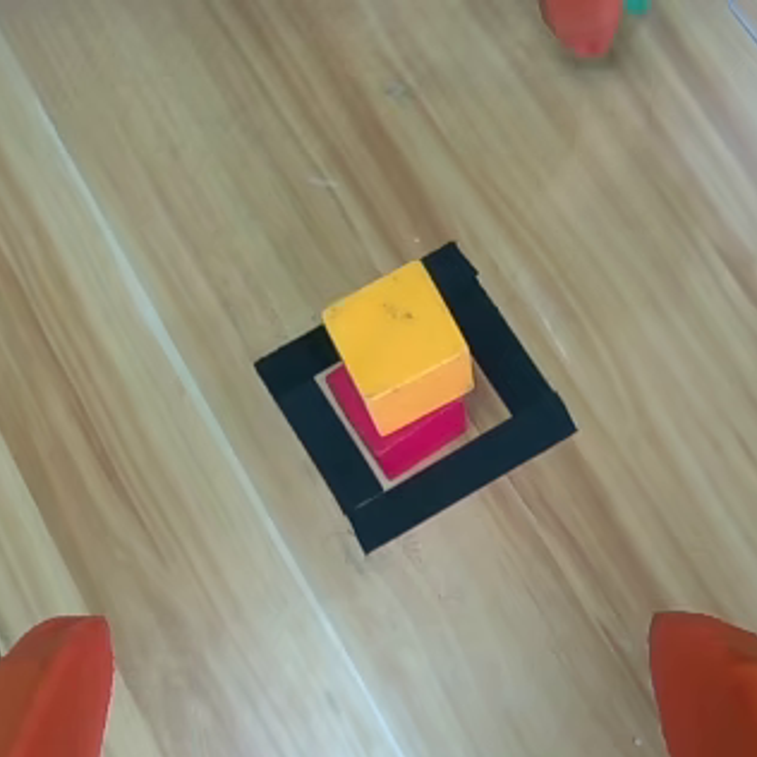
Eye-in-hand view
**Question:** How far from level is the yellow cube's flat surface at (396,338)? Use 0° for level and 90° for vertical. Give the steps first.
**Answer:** Normal (right, down, forward): x=-0.14, y=-0.36, z=-0.92
Up: x=-0.14, y=-0.35, z=-0.93
Result: 1°

